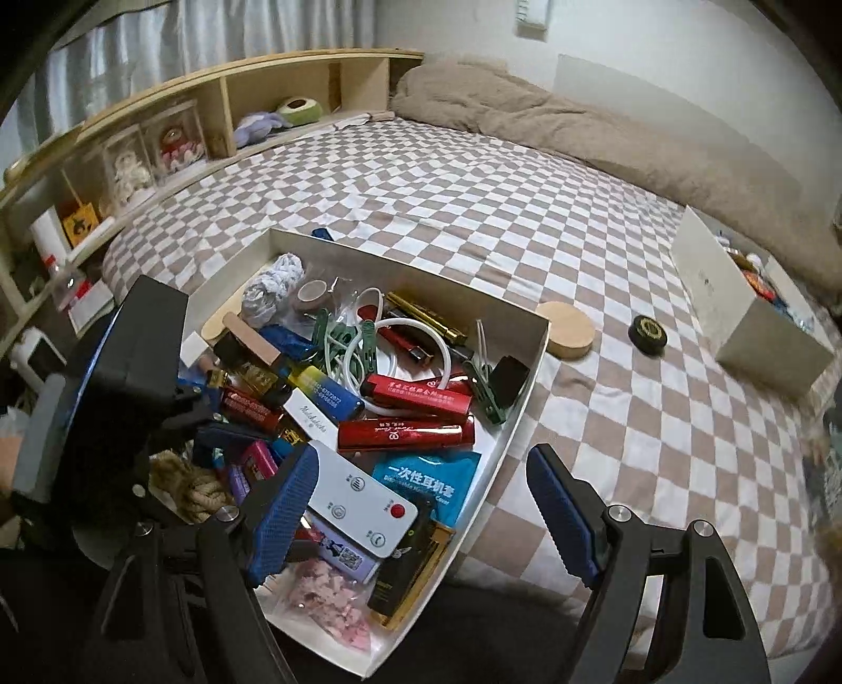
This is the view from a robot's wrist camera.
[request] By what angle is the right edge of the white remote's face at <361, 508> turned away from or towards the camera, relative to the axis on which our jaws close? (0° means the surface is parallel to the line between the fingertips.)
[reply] Towards the camera by 2 degrees.
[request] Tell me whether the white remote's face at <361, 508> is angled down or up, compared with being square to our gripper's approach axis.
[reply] Up.
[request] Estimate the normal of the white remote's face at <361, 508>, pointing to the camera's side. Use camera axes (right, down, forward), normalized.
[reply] (-0.04, -0.52, -0.85)
